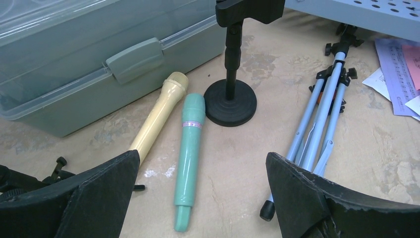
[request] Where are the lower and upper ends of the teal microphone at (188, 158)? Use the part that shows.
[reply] (180, 231) and (196, 93)
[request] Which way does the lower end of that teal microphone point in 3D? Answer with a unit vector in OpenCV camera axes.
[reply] x=-0.07, y=0.90, z=-0.43
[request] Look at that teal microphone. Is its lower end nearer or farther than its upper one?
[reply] nearer
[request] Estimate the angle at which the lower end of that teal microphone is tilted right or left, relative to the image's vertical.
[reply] 7° left
